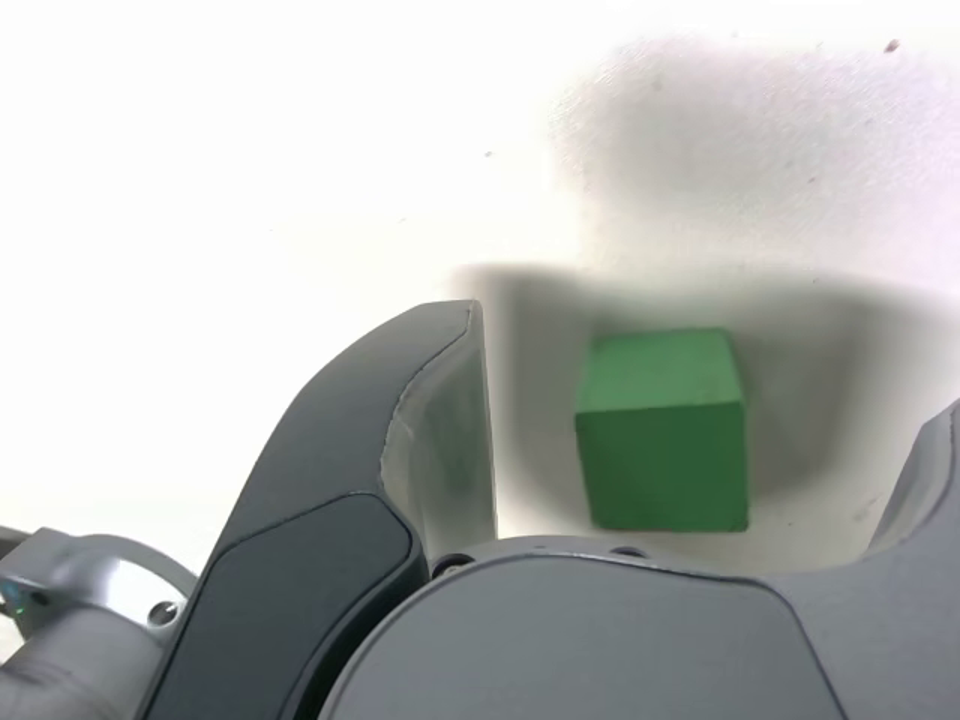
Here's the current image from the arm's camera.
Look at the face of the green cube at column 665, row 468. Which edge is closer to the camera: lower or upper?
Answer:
The upper edge
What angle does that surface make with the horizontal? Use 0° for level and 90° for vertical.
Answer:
1 degree
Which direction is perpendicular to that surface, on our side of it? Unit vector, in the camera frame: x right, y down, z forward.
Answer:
x=-0.25, y=0.46, z=-0.85
